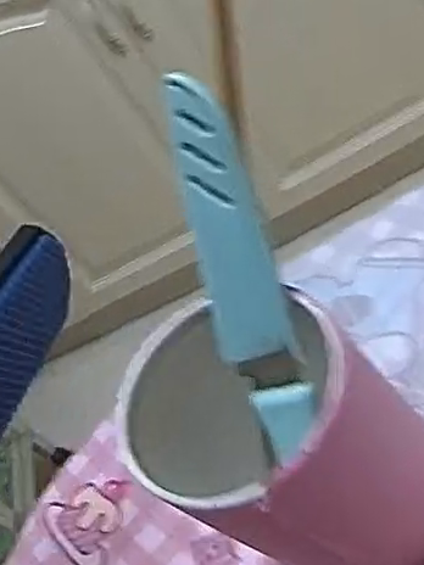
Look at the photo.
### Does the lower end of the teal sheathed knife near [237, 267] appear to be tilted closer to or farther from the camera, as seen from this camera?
Farther from the camera.

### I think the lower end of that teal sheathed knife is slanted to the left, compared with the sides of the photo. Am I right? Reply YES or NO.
NO

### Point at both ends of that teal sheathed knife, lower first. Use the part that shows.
[297, 460] and [185, 70]

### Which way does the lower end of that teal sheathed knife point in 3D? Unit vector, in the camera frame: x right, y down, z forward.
[0.25, 0.91, 0.31]

